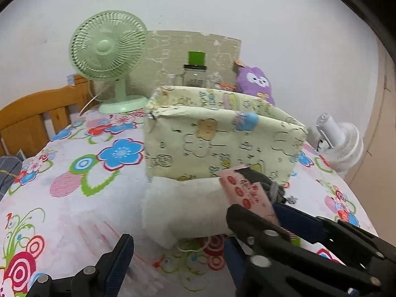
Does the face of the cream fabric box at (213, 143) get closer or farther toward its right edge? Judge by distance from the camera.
Farther.

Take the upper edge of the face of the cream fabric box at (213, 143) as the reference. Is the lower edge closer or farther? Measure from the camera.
Farther.

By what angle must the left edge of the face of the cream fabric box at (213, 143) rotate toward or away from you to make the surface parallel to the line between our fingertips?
Turn it away from me by 3°.

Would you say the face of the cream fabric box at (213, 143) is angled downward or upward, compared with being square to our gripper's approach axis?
Down.

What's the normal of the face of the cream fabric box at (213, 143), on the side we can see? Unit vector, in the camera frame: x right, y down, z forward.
x=0.15, y=0.49, z=-0.86

